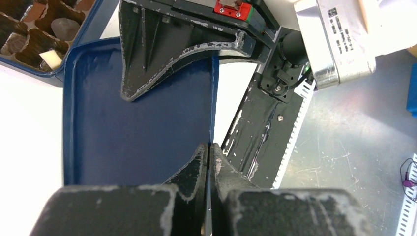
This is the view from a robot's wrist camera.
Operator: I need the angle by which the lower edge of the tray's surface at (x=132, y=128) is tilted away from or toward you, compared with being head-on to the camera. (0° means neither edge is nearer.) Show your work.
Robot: Normal (right, down, forward): (-0.42, -0.03, -0.91)
Result: 0 deg.
